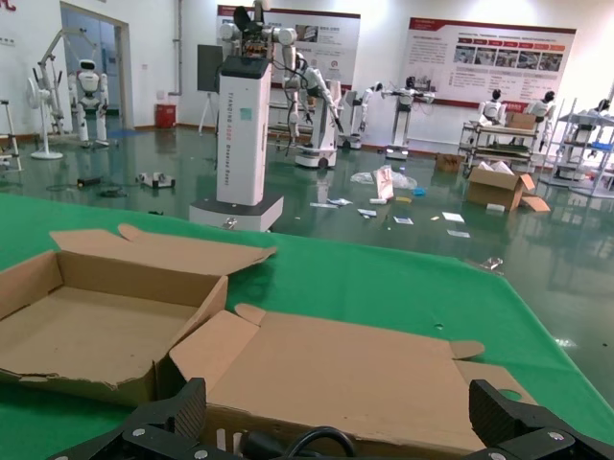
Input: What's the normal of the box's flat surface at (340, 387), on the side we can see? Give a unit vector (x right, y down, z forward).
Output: (0.14, -0.98, -0.12)
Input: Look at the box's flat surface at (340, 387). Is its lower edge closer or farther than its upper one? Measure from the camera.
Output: Closer
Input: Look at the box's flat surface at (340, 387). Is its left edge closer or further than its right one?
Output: Closer
